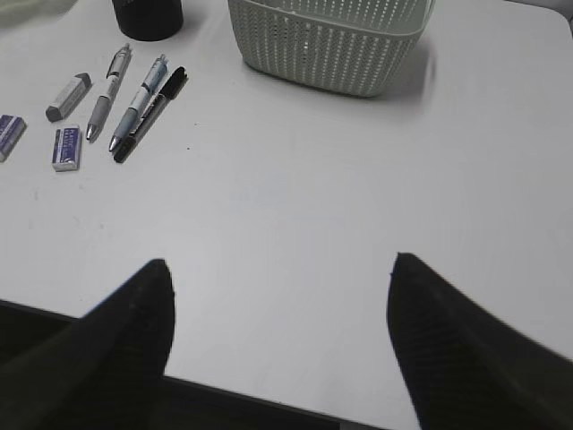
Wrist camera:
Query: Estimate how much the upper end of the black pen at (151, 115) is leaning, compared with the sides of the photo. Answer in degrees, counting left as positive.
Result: -38
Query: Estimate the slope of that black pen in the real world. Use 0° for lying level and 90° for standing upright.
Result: 0°
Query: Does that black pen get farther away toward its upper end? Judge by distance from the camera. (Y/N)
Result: Y
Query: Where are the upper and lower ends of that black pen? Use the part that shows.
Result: (186, 70) and (116, 161)
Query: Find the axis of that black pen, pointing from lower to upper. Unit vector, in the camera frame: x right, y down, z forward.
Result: [0.34, -0.78, 0.53]
